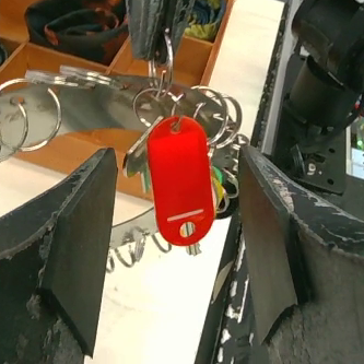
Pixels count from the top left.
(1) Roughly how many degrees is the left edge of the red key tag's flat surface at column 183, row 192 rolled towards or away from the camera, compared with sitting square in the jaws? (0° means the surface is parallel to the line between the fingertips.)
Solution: 9° towards the camera.
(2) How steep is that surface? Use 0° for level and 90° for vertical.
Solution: 59°.
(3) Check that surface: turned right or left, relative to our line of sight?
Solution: Right.
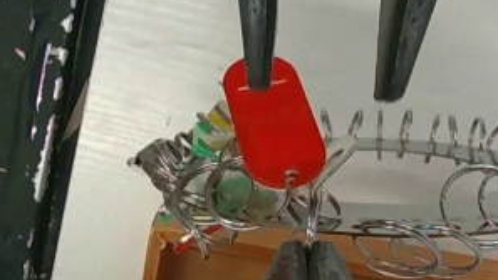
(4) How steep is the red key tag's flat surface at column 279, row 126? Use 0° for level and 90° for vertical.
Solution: 37°.
